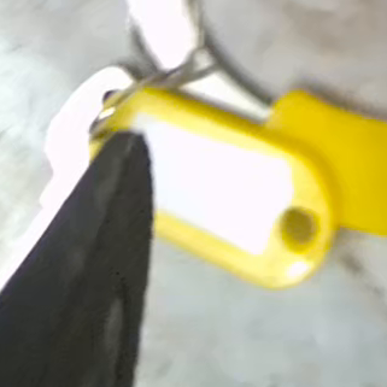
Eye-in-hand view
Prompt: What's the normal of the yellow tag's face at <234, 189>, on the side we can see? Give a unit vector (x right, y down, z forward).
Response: (-0.35, 0.17, -0.92)

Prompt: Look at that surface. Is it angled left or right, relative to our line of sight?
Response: Left

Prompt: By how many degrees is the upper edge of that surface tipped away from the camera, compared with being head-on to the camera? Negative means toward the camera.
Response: -10

